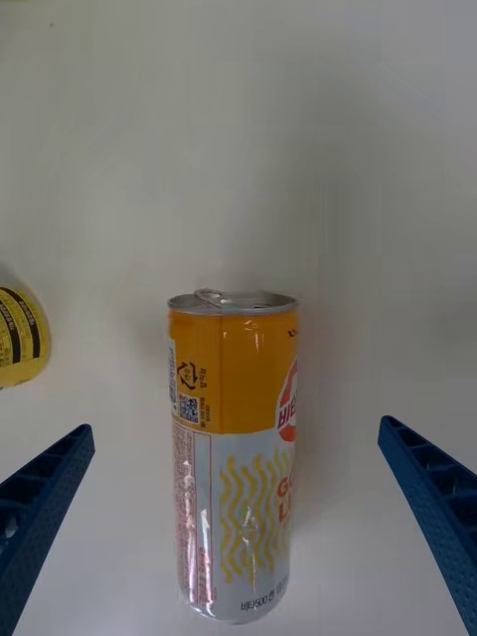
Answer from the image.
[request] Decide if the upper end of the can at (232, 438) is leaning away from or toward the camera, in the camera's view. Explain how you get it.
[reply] Ends: upper (236, 290); lower (226, 622)
Axis, lower to upper (right, down, forward): (0.03, -0.98, -0.18)
Result: Toward.
